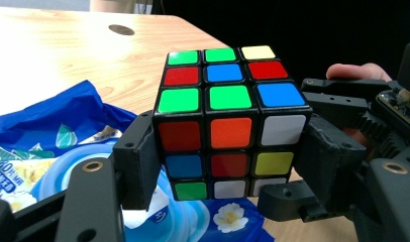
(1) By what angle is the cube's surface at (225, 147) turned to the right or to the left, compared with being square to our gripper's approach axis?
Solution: 0 degrees
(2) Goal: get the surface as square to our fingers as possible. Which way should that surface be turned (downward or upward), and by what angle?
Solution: turn it up by 17 degrees
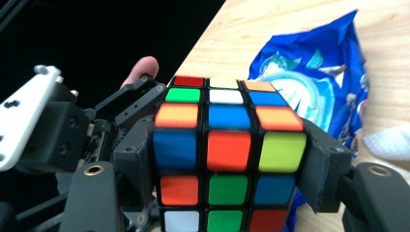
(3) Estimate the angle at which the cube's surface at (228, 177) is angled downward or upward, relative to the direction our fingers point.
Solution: down by 5 degrees
